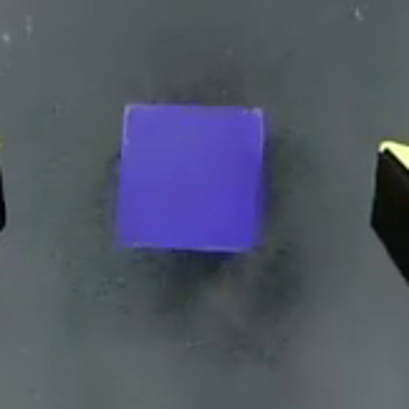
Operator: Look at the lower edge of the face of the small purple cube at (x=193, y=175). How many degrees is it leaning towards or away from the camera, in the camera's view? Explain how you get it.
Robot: Normal (right, down, forward): x=-0.04, y=0.08, z=-1.00
Result: away from the camera by 1 degree
